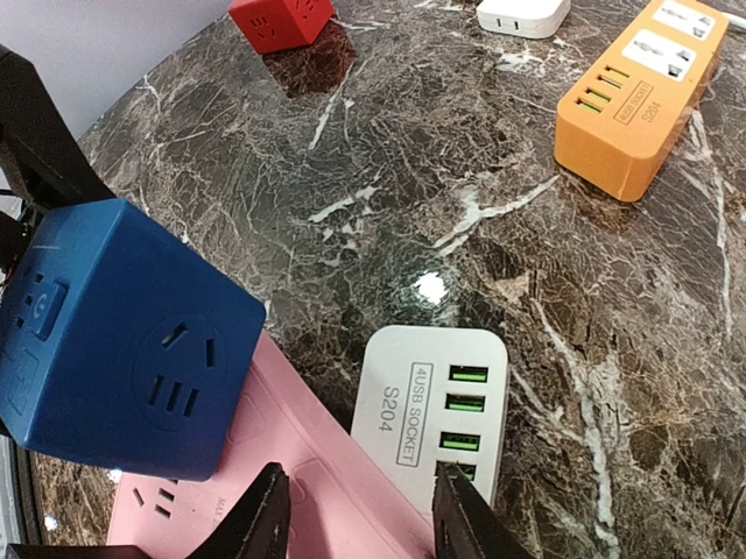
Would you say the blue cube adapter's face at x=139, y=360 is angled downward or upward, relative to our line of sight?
Down
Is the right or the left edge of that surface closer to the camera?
Left
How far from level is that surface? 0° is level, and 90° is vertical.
90°
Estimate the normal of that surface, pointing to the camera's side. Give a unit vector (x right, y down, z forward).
(0.91, 0.10, -0.41)
